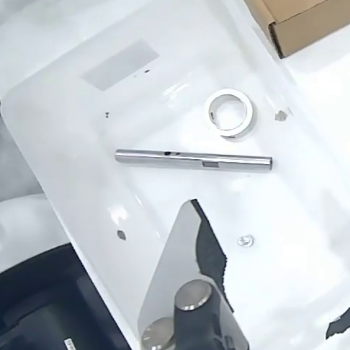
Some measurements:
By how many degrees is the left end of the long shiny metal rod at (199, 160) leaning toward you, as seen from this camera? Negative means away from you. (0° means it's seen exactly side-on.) -24
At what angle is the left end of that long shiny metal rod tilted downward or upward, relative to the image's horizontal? 4° up
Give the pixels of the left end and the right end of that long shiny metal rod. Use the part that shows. (114, 155) and (272, 165)
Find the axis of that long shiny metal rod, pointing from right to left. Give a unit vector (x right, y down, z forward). (-0.90, -0.08, 0.44)
